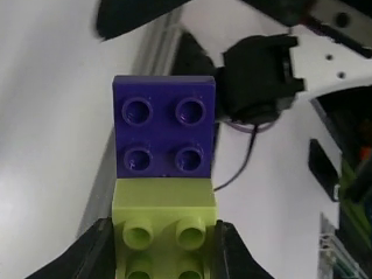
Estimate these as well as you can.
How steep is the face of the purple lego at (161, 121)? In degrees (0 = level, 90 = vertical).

58°

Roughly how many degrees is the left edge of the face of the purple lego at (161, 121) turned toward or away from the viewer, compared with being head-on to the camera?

2° toward the viewer

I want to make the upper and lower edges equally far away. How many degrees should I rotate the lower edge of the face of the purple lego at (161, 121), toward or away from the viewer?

turn it 14° toward the viewer

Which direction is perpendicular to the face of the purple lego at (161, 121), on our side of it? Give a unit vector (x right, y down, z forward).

[0.08, 0.27, -0.96]

